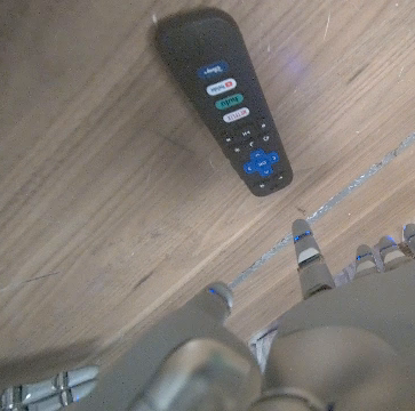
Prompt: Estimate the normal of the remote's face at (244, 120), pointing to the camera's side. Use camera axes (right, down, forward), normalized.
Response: [0.20, 0.74, -0.64]

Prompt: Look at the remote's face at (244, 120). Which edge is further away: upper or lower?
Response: Lower.

